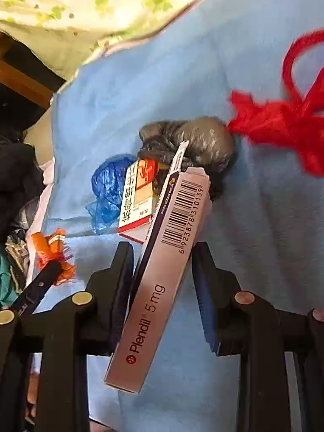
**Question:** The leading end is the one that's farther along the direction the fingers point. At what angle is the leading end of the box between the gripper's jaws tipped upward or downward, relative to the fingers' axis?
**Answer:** up by 44°

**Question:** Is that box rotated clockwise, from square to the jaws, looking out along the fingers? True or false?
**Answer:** true

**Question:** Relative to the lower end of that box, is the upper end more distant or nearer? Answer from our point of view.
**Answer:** more distant

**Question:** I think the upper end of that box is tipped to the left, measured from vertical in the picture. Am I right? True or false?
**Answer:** false

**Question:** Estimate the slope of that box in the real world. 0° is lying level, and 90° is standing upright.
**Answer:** 9°

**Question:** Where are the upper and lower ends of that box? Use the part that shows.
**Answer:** 199,145 and 121,389

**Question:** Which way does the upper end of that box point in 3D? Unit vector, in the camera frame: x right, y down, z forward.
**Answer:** (0.29, -0.88, 0.38)

